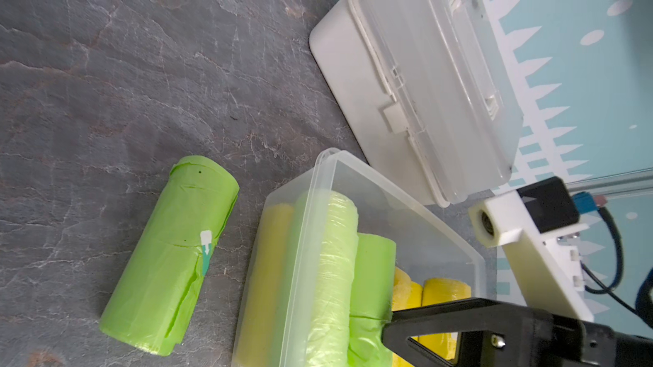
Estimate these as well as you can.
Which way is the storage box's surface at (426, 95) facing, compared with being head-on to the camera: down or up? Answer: down
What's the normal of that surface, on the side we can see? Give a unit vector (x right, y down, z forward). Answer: x=-0.30, y=0.49, z=-0.82
